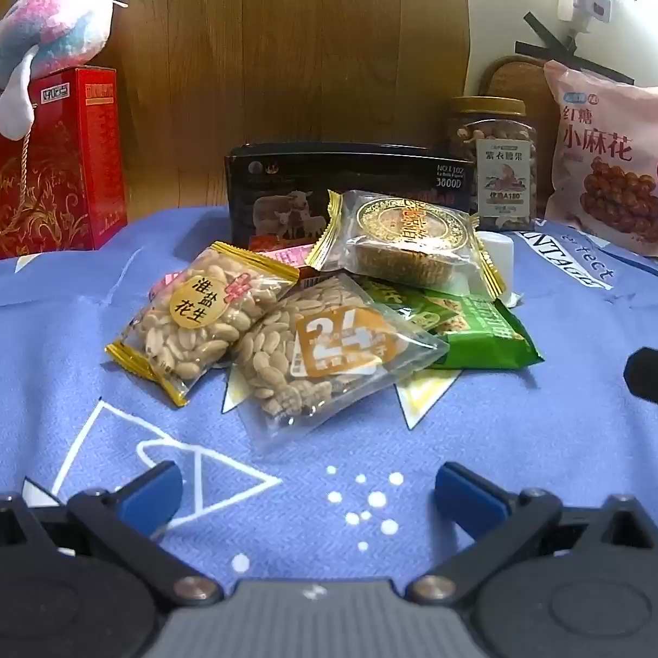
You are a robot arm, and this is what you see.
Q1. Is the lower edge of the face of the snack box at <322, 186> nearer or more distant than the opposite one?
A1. More distant.

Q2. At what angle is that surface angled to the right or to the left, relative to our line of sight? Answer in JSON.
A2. {"direction": "right", "degrees": 4}

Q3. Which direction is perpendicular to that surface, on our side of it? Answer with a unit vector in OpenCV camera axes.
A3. [0.08, 0.48, -0.88]

